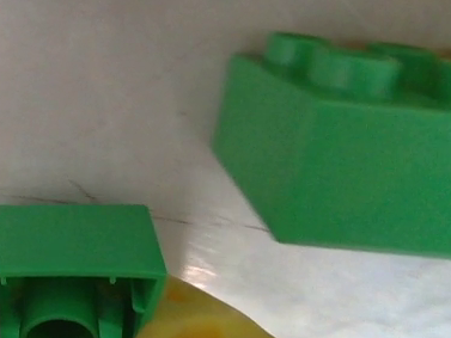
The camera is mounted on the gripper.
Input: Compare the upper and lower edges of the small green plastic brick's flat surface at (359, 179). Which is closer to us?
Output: Upper
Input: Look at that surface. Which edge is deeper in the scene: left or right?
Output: Right
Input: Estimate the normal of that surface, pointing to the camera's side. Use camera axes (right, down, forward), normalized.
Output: x=0.26, y=0.41, z=-0.88
